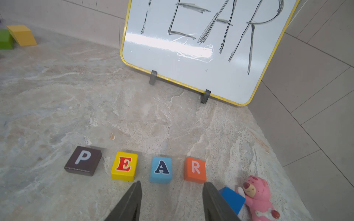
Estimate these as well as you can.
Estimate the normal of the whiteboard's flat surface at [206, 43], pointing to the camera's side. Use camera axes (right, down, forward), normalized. [0.02, 0.26, -0.97]
